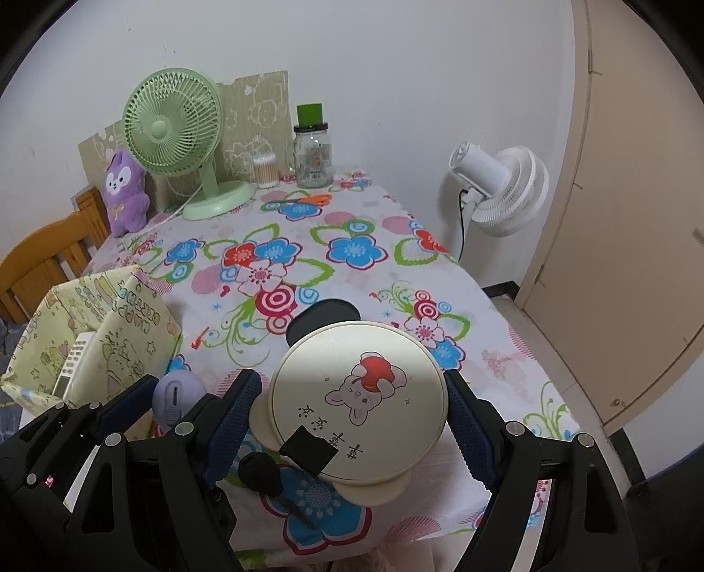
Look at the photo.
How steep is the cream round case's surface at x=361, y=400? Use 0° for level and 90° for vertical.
5 deg
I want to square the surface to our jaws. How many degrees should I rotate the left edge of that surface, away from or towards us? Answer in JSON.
{"turn": "towards", "degrees": 2}
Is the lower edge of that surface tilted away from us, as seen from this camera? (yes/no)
no
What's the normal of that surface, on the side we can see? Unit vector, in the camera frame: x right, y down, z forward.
x=-0.02, y=-0.69, z=-0.72
